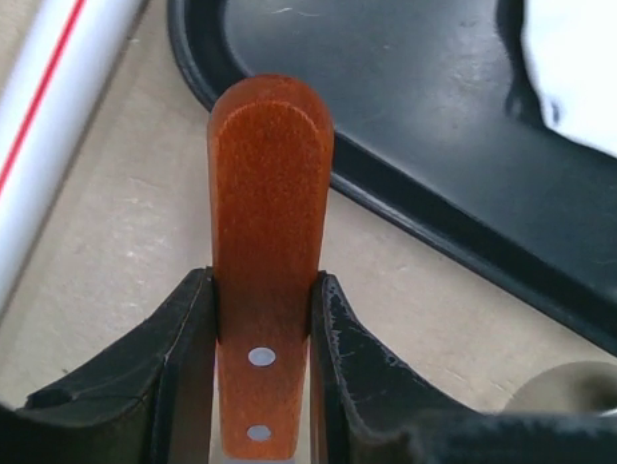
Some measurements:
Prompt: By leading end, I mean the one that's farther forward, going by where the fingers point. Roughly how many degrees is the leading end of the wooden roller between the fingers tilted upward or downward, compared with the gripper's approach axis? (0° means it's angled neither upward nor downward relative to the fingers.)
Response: 73° upward.

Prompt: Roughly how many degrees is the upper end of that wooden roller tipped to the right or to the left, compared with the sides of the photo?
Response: 1° to the right.

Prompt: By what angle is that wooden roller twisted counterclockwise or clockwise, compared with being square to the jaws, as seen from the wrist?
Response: 2° clockwise.

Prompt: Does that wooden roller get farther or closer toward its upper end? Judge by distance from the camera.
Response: Closer.

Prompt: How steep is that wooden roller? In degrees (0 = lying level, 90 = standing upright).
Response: 18°.

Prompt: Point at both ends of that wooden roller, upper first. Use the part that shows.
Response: (268, 75) and (263, 459)

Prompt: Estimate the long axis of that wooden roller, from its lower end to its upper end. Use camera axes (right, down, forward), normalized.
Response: x=0.05, y=-0.82, z=-0.58

